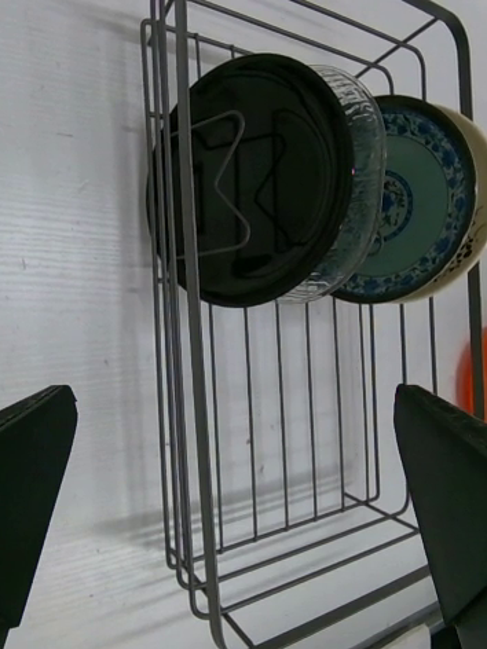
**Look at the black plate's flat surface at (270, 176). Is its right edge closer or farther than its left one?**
Closer

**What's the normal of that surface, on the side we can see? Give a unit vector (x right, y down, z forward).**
[-0.47, 0.03, -0.88]

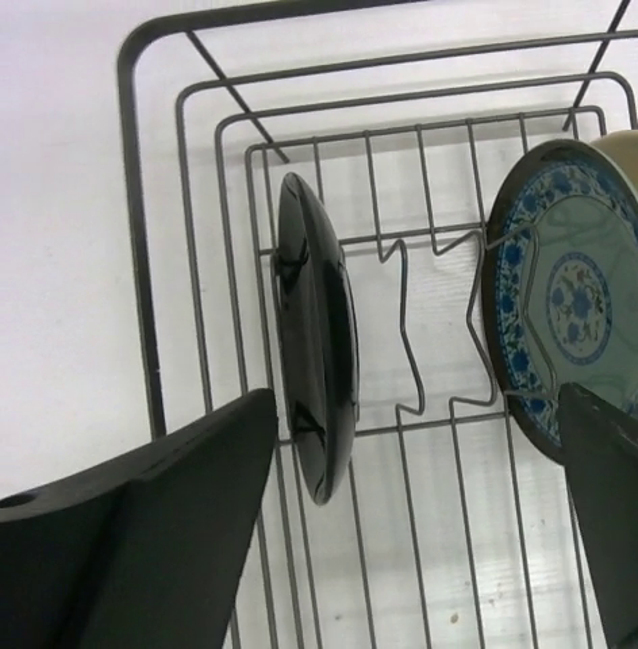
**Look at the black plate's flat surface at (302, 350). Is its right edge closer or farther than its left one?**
Closer

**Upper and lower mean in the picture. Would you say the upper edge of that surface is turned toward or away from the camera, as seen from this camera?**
Toward

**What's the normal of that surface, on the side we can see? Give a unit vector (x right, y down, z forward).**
[-0.97, 0.11, -0.22]

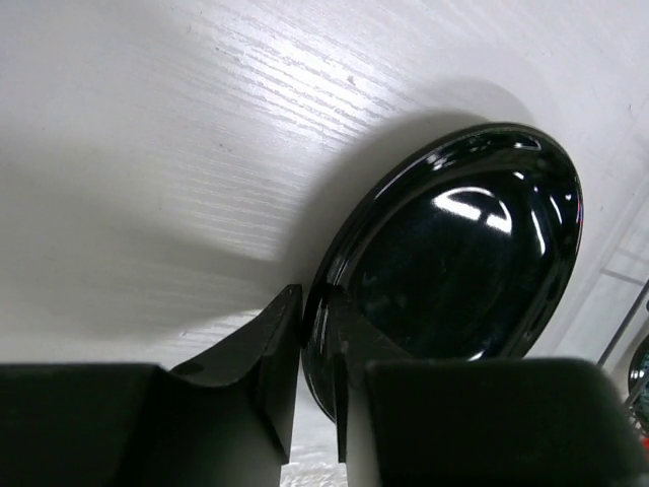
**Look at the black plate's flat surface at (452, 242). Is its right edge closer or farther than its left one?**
Farther

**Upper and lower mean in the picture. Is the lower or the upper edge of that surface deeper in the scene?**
Lower

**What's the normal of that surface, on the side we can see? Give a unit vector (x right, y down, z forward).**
[0.43, 0.40, -0.81]

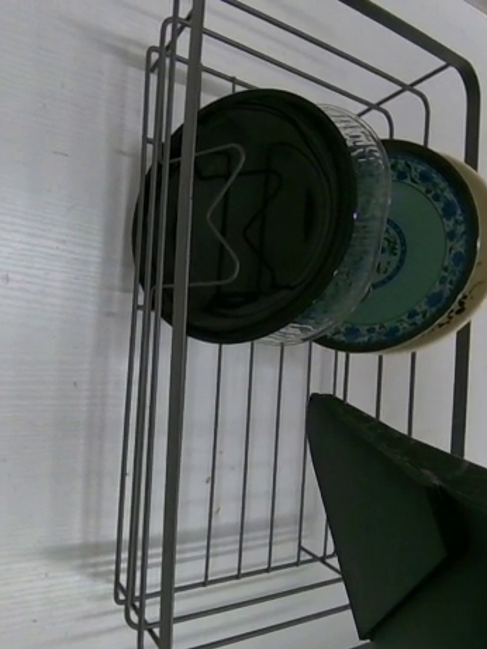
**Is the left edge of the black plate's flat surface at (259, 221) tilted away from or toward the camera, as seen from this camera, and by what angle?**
Away by 22 degrees

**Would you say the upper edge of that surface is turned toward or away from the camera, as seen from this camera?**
Away

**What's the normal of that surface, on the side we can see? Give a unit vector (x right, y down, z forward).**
[-0.39, -0.08, -0.92]

